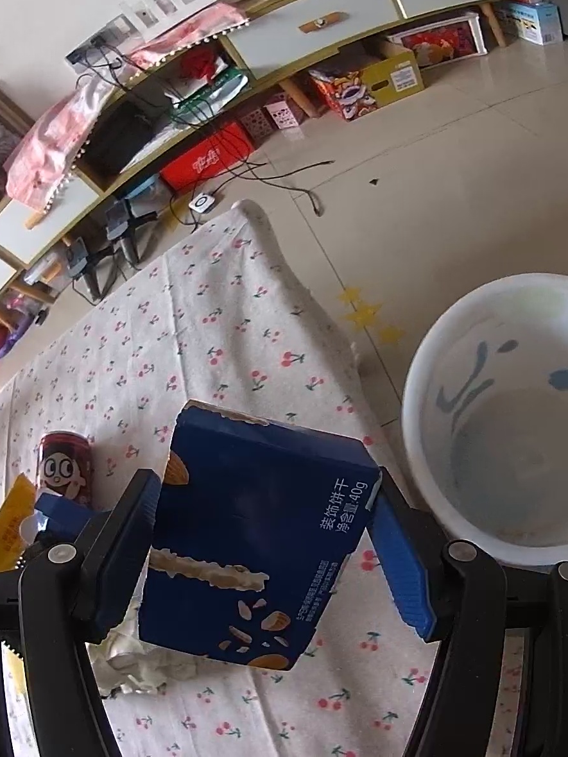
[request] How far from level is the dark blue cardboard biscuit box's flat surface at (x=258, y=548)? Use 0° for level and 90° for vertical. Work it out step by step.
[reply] Normal (right, down, forward): [0.04, -0.02, -1.00]
Up: [-0.43, -0.40, -0.81]
Result: 37°
